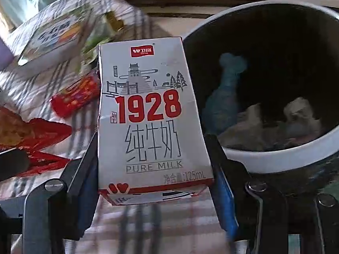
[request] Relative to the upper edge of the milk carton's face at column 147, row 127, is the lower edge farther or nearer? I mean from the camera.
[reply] nearer
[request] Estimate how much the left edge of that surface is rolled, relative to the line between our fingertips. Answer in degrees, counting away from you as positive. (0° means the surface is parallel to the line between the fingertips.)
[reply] 1
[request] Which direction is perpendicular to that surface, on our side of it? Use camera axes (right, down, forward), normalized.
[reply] x=0.05, y=-0.43, z=-0.90
